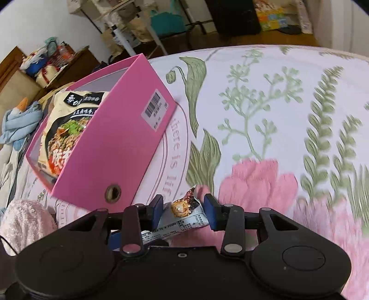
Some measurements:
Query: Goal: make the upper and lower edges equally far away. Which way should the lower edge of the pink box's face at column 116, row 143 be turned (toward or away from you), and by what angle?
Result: turn it toward me by 7 degrees
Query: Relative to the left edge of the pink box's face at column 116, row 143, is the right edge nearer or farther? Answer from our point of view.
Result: farther
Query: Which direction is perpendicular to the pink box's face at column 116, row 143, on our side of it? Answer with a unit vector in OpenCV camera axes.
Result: x=0.84, y=0.13, z=-0.52
